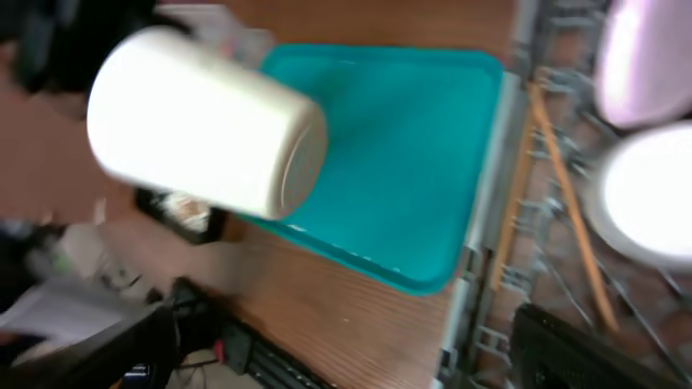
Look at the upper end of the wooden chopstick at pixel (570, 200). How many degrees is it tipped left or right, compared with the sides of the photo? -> left by 18 deg
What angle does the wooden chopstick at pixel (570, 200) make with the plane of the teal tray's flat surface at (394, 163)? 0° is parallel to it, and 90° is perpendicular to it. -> 2 deg
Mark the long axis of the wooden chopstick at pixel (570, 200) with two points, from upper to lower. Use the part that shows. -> (532, 83) and (613, 331)
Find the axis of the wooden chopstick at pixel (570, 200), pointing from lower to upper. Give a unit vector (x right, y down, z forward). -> (-0.15, -0.96, 0.26)
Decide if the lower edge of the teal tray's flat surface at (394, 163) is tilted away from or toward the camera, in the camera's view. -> toward
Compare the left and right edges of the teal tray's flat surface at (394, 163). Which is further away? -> left
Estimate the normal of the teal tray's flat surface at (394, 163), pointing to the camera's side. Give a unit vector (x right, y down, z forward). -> (-0.54, -0.10, -0.84)
